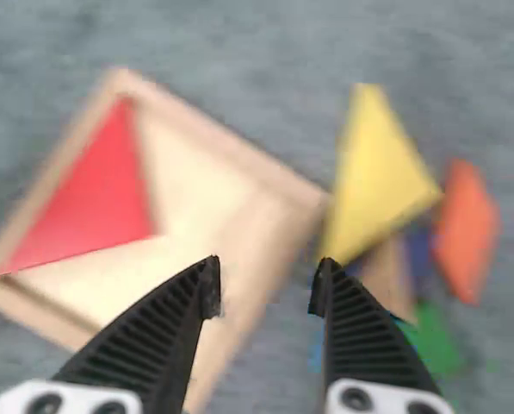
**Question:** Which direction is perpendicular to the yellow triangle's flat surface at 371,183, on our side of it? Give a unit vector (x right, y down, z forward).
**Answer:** [0.05, -0.08, -1.00]

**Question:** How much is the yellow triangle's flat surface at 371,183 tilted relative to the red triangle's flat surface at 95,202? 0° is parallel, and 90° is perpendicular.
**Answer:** 6 degrees

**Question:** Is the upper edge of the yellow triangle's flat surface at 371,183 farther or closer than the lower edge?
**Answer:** farther

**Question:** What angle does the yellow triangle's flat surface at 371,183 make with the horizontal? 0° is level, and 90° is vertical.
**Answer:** 5 degrees

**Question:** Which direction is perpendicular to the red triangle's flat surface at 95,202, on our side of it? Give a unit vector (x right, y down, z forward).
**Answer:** [0.14, -0.03, -0.99]

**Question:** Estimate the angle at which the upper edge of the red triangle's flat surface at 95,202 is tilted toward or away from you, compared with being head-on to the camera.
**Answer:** 3 degrees away

